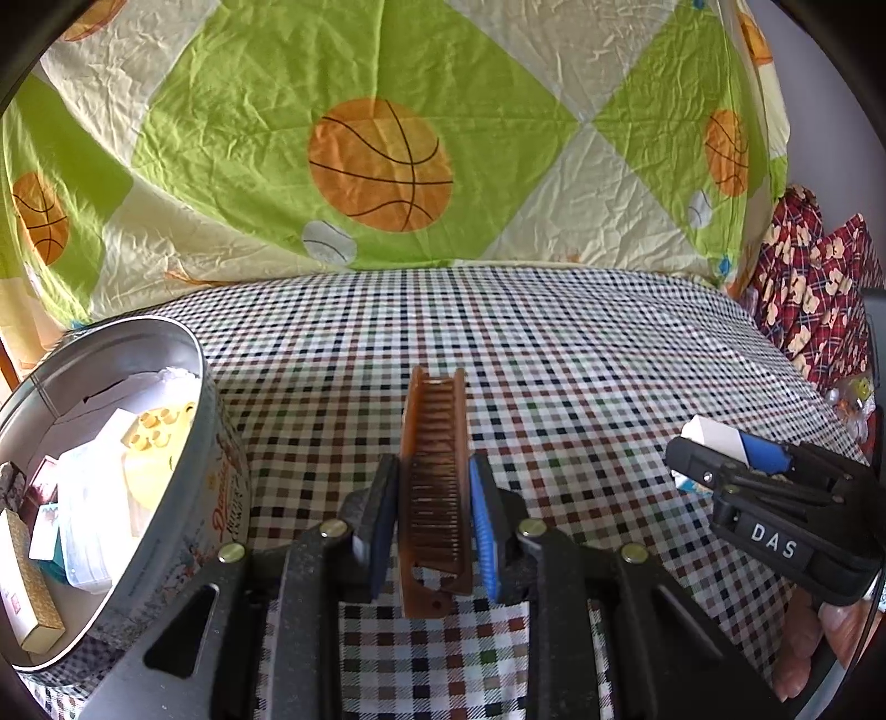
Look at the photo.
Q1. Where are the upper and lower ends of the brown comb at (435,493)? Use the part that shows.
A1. (433,365) and (437,618)

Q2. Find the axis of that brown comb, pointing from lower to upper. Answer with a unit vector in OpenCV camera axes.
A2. [-0.03, -0.77, 0.64]

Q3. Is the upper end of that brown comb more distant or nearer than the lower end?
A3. more distant

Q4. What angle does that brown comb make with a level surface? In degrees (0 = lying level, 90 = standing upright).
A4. 14°

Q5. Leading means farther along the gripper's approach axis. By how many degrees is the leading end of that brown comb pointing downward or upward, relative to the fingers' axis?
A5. up by 38°

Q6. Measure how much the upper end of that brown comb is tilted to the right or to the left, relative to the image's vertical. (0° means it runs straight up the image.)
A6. left by 1°

